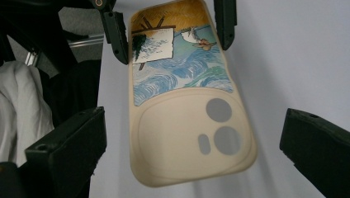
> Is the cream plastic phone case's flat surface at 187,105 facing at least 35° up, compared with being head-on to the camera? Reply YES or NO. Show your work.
Normal (right, down, forward): [-0.02, -0.44, -0.90]
Result: NO
